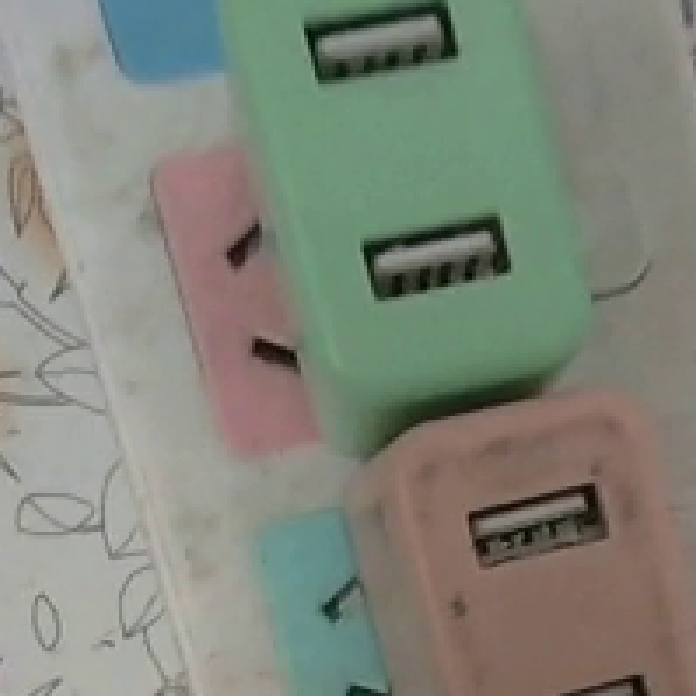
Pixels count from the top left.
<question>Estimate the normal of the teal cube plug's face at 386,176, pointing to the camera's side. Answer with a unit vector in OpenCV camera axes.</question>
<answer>(-0.01, -0.18, -0.98)</answer>
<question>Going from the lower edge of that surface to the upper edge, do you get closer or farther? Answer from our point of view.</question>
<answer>Farther.</answer>
